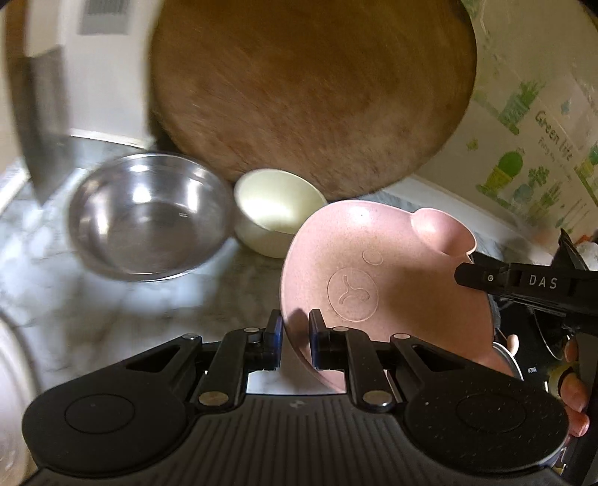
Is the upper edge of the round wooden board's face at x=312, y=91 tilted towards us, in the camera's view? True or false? true
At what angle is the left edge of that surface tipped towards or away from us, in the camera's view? towards us by 7 degrees
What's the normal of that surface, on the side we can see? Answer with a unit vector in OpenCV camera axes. x=0.07, y=0.80, z=-0.60
